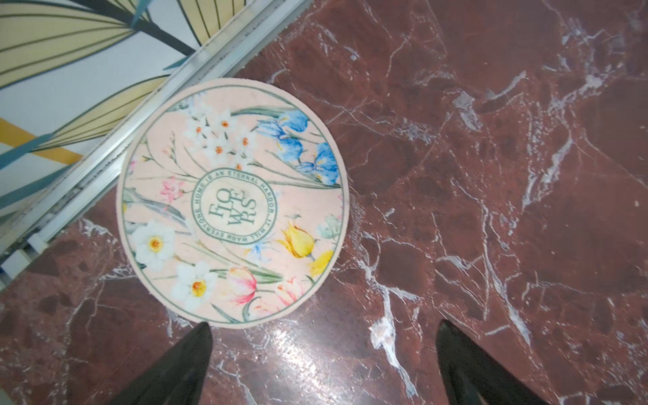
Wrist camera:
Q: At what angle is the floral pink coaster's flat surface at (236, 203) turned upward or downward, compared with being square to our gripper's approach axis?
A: 26 deg upward
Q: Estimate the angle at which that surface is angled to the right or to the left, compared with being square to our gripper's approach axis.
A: 3 deg to the right
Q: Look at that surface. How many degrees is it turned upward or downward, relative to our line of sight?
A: 1 deg downward
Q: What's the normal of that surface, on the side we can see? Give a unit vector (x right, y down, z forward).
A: [0.04, 0.02, -1.00]
